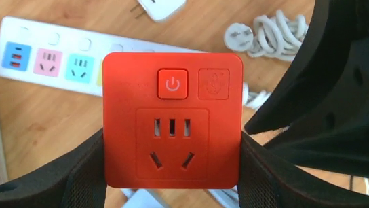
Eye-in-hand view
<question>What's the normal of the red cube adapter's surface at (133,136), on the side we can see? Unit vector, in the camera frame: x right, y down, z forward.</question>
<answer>[0.05, 0.17, -0.98]</answer>
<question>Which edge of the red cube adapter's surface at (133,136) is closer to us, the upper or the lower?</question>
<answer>the upper edge</answer>
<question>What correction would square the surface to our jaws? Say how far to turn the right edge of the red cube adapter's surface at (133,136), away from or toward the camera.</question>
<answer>turn it toward the camera by 2°</answer>
